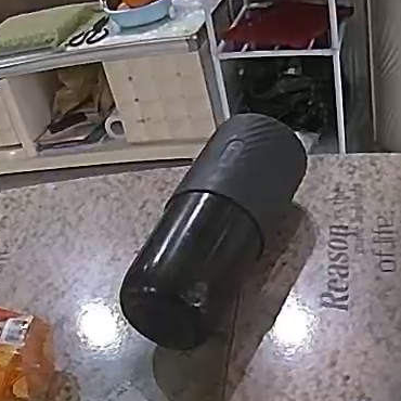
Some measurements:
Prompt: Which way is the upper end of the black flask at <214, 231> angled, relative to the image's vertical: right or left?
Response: Right.

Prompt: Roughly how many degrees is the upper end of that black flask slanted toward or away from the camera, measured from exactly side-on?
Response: Away by 35 deg.

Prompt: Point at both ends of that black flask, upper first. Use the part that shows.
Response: <286, 125> and <145, 340>

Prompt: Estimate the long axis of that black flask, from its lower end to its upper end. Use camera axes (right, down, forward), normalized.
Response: x=0.46, y=-0.67, z=0.58

